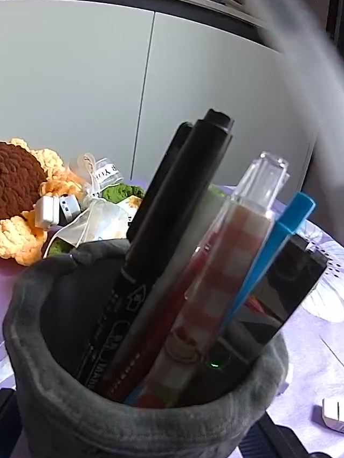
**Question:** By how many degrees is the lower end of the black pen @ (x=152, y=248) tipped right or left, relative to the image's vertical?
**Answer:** 27 deg left

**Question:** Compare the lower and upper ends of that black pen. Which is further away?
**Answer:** The lower end

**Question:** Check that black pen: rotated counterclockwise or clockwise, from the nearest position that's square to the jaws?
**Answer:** Clockwise

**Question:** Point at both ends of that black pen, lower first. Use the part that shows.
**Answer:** (x=83, y=385) and (x=222, y=113)

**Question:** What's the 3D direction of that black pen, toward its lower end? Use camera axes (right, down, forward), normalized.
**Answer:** (-0.46, 0.87, 0.18)

